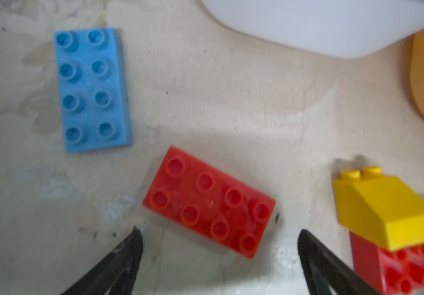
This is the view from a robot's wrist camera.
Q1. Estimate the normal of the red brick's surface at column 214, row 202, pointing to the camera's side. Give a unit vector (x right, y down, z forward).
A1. (0.09, -0.08, -0.99)

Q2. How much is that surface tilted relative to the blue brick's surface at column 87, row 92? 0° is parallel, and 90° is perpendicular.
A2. 3 degrees

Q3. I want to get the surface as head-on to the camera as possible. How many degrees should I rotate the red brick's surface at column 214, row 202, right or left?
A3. turn it 7 degrees left

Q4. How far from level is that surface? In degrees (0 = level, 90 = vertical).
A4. 3 degrees

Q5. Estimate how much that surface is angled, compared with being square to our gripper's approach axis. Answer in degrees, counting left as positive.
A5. -9

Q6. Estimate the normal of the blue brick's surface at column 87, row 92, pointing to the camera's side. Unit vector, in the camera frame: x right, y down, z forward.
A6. (0.07, -0.04, -1.00)

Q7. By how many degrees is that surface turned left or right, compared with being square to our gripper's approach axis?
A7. 7 degrees right

